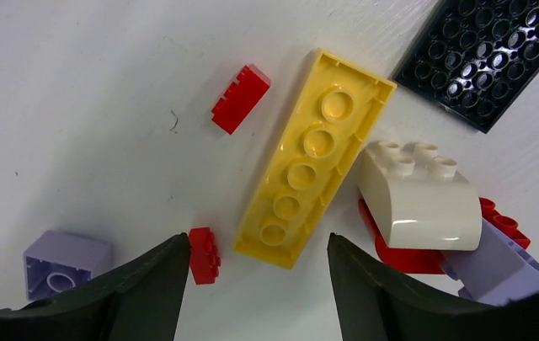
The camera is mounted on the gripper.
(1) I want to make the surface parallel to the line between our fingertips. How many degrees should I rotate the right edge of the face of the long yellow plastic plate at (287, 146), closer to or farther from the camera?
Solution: turn it 2° farther from the camera
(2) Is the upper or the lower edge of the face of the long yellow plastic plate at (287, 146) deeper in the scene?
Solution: the lower edge
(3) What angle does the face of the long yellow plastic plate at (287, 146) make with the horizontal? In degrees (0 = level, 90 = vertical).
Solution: 2°
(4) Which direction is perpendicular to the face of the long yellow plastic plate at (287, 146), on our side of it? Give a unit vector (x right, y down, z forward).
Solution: [-0.03, 0.38, -0.92]
